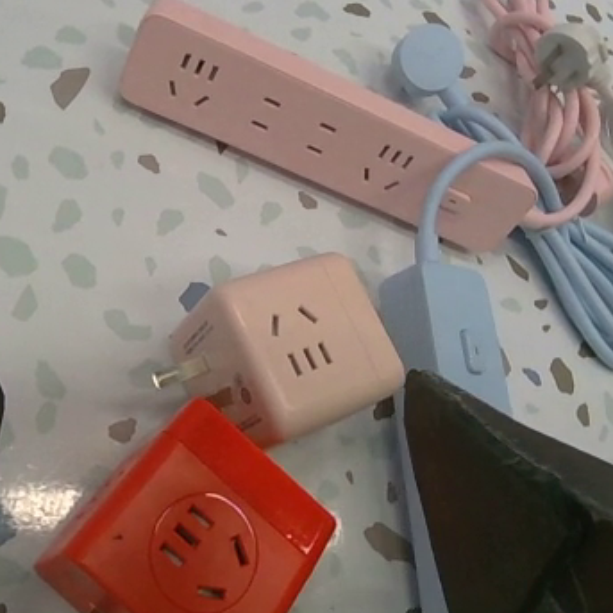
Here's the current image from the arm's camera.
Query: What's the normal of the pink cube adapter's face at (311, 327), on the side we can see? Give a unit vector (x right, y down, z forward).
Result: (0.45, -0.37, -0.81)
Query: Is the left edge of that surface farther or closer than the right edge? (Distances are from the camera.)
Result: closer
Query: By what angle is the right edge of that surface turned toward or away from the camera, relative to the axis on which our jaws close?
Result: 21 degrees away
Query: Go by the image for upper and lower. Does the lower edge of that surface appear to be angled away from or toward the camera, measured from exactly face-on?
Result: toward
